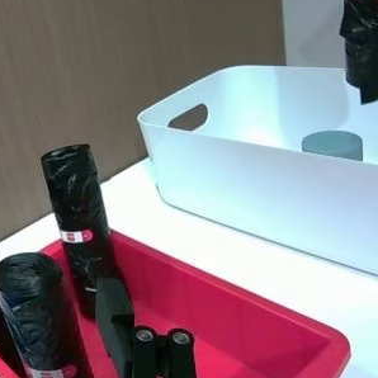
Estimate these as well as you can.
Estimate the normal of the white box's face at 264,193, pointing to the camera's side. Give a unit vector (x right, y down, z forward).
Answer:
(-0.62, 0.52, -0.58)
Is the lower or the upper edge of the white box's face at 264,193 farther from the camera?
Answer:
Lower
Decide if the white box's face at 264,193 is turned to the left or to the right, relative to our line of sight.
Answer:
Left
